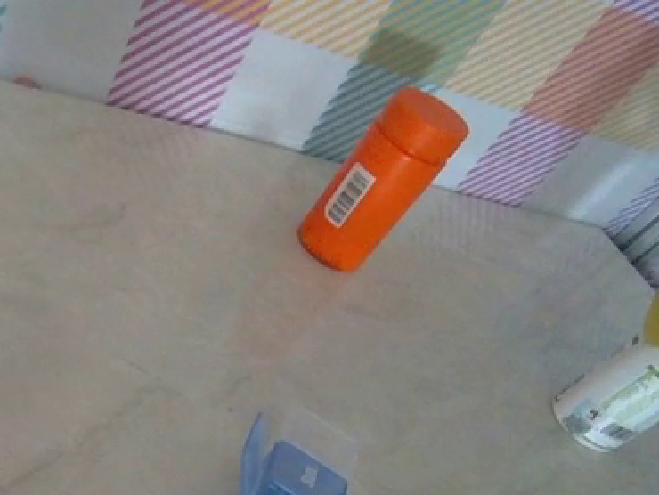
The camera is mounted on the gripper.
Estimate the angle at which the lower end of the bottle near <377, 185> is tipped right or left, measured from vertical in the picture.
Left by 37°
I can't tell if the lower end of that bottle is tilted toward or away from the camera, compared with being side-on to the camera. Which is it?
Away
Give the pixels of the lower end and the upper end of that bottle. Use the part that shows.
<320, 260> and <440, 100>
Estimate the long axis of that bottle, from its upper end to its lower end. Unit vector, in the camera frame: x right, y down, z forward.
x=-0.52, y=0.74, z=0.43
